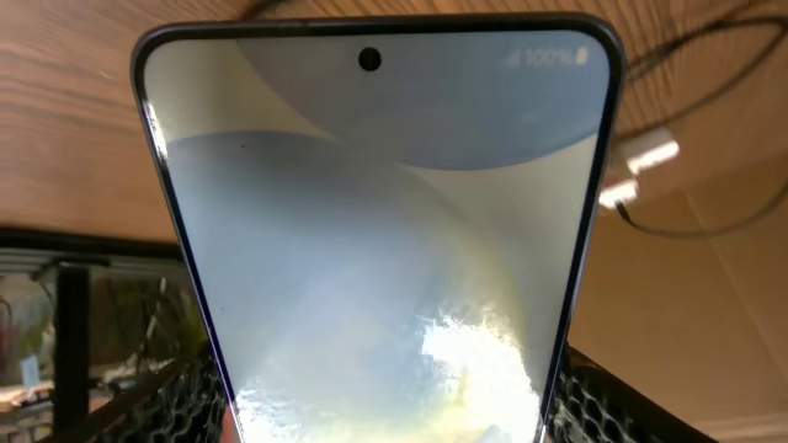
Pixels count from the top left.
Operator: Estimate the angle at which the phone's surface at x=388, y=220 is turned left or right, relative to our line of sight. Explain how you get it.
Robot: Normal (right, down, forward): [-0.04, 0.43, -0.90]
Result: Left by 3 degrees
